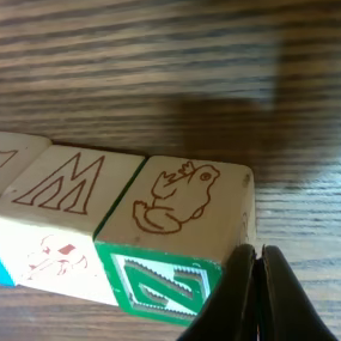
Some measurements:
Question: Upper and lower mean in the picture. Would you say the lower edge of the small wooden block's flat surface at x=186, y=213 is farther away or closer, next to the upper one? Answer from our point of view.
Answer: closer

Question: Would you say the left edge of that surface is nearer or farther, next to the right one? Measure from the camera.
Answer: farther

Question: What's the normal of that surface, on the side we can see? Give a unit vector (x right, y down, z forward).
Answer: x=-0.14, y=-0.74, z=-0.66

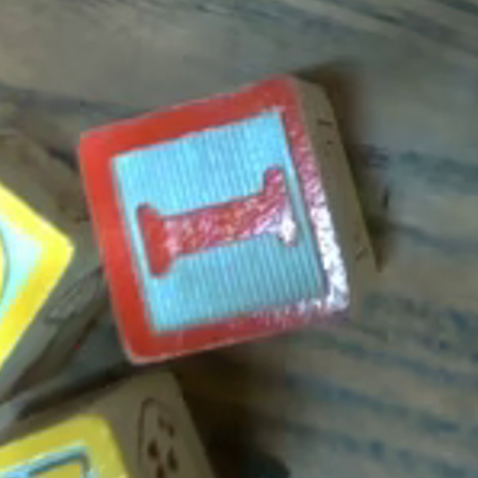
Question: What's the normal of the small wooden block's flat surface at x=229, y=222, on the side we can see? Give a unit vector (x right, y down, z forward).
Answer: x=-0.21, y=0.08, z=-0.97

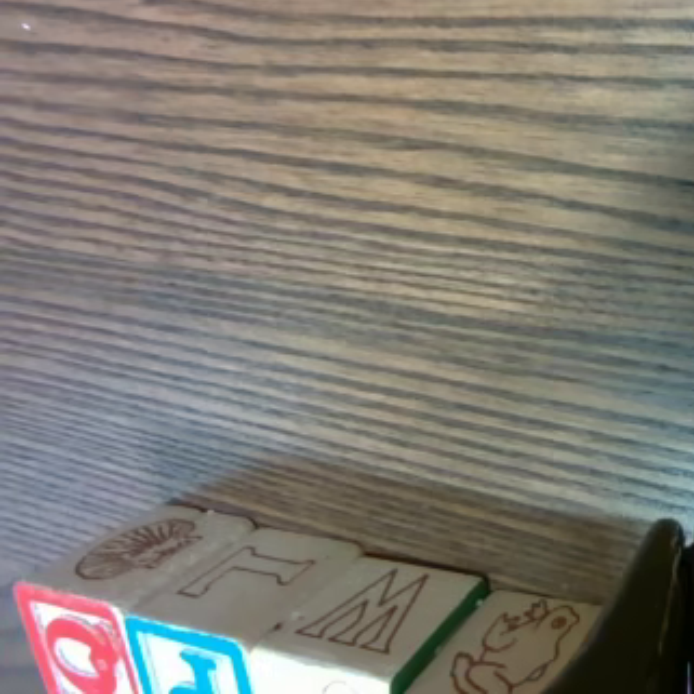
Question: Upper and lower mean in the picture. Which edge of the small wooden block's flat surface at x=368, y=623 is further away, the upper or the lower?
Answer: the upper edge

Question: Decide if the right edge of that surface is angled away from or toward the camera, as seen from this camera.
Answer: toward the camera

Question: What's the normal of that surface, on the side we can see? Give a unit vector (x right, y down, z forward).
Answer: x=-0.16, y=-0.94, z=-0.29

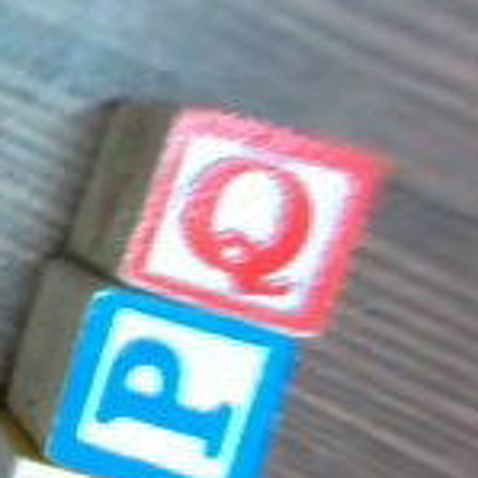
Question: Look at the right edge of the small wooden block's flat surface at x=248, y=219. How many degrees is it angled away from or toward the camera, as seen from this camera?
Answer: 21° away from the camera

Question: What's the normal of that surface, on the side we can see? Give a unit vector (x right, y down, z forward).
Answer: x=0.36, y=0.15, z=-0.92

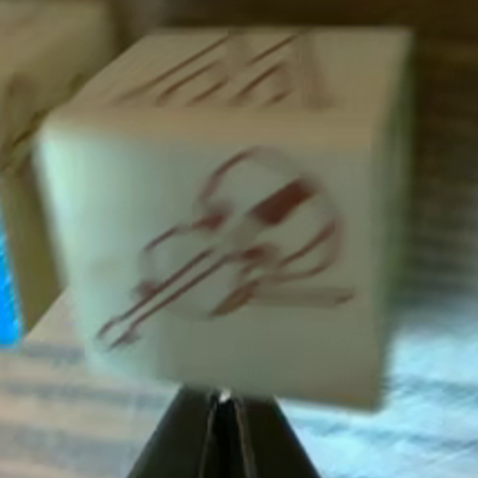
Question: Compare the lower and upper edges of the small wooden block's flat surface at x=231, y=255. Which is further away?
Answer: the lower edge

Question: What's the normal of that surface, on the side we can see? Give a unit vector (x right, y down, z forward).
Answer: x=-0.19, y=0.48, z=-0.85

